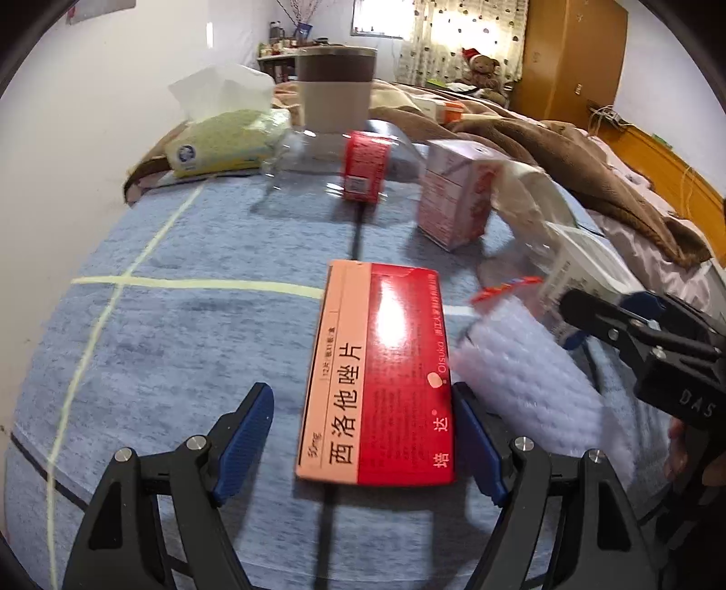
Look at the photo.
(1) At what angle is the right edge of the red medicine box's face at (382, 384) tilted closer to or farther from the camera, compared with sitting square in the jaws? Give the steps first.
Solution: Normal (right, down, forward): x=0.05, y=-0.64, z=-0.77
Line between the fingertips: x=1.00, y=0.01, z=0.03
Result: 1 deg farther.
